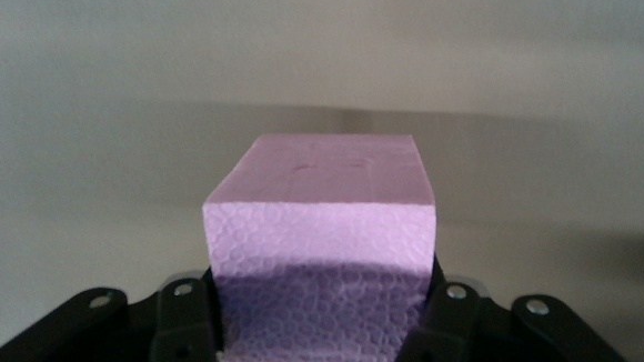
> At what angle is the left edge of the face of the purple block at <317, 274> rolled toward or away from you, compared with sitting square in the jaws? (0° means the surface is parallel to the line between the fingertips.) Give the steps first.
Normal (right, down, forward): [-0.06, 0.37, -0.93]
Line between the fingertips: [1.00, -0.01, -0.09]
Result: toward me by 1 deg
